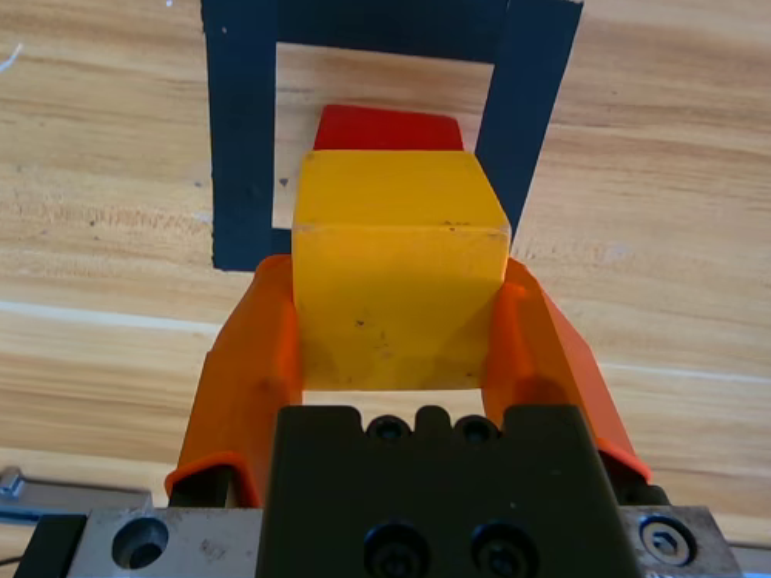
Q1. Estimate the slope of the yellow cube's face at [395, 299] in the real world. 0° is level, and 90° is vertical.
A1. 7°

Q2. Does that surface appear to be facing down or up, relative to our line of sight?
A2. down

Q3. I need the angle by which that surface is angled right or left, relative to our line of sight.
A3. right by 5°

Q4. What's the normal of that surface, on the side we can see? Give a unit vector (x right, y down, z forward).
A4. x=0.06, y=0.54, z=-0.84

